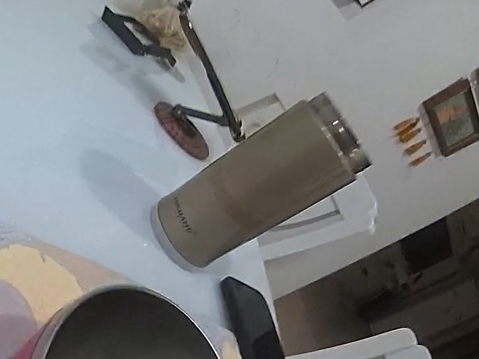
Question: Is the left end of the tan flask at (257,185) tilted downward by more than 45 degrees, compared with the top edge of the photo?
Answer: No

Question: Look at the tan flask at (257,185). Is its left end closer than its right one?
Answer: No

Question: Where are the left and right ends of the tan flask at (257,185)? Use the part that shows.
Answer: (163,248) and (349,124)

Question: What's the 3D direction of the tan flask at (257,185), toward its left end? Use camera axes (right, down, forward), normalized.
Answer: [-0.79, 0.55, 0.27]

